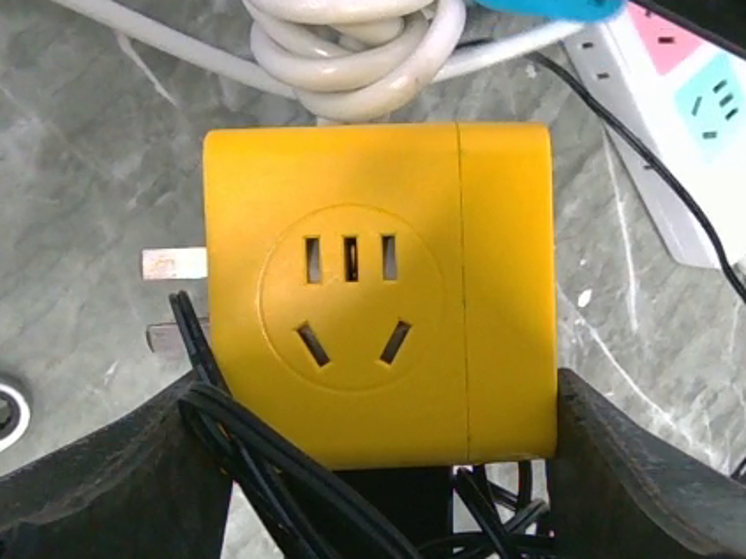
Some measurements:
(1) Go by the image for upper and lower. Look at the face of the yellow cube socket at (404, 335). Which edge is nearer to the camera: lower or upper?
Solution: upper
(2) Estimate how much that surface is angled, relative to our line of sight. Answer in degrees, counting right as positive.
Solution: 0
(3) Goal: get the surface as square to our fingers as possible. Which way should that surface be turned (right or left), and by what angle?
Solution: turn it 3° left
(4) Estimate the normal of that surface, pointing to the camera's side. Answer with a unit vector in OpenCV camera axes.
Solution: [-0.04, 0.13, -0.99]
